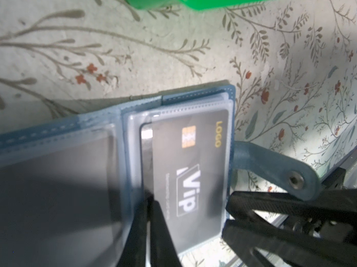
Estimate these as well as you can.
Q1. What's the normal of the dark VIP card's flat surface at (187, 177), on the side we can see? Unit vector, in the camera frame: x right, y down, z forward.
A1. (0.53, 0.30, -0.79)

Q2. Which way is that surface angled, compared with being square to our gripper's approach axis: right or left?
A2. right

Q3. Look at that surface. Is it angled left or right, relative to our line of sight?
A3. right

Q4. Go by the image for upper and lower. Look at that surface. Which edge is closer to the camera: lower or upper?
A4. upper

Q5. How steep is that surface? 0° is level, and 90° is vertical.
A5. 7°

